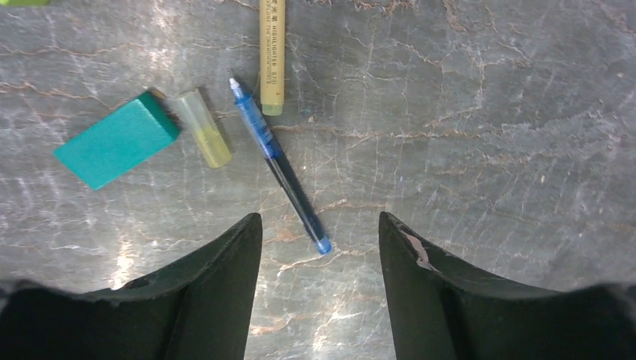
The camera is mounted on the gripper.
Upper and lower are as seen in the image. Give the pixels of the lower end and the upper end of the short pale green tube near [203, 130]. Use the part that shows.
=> [223, 165] and [182, 92]
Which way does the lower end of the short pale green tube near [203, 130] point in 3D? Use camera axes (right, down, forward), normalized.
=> [0.35, 0.82, 0.45]
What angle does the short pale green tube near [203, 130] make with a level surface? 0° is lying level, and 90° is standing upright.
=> 3°.
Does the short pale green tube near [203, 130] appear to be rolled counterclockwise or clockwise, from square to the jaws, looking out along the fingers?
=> Counterclockwise.
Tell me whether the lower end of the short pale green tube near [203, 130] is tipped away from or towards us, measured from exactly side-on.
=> Away from us.
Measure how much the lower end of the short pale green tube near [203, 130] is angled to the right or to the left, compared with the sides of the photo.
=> 30° to the right.
